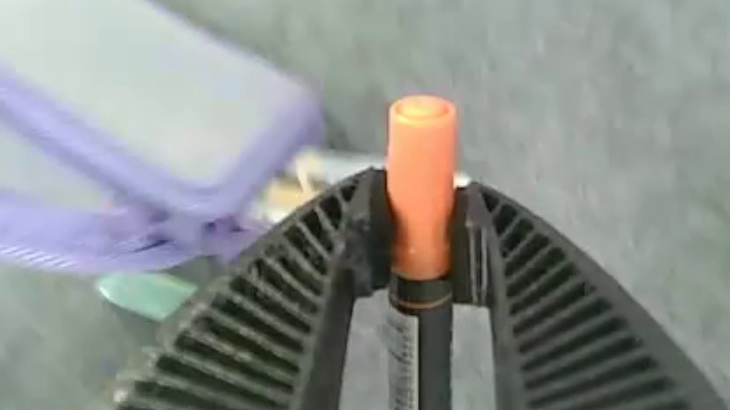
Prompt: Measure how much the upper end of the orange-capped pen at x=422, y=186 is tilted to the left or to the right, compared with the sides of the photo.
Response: Right by 3 degrees

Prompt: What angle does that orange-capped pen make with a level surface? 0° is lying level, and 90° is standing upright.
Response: 37 degrees

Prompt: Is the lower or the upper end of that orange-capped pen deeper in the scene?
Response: Lower

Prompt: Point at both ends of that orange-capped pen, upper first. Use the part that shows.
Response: x=426, y=96 and x=417, y=279

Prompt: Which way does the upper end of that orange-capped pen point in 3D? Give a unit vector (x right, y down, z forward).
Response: x=0.01, y=-0.91, z=-0.41

